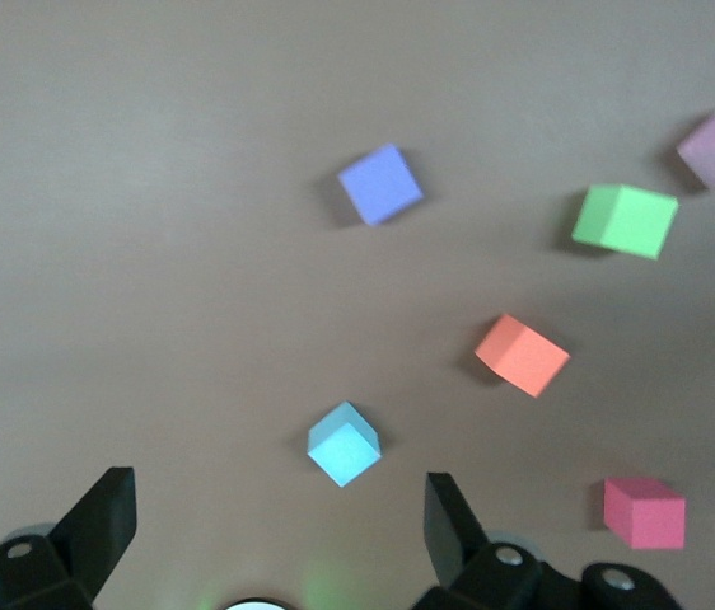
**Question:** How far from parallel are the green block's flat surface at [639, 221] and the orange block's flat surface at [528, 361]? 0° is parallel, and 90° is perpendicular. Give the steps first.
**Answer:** Normal (right, down, forward): x=0.00, y=0.35, z=-0.94
Other normal: x=0.06, y=0.21, z=-0.98
Result: 9°

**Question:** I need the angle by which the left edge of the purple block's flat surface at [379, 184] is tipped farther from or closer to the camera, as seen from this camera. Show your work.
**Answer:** Normal (right, down, forward): x=0.04, y=0.20, z=-0.98
Result: 5° closer

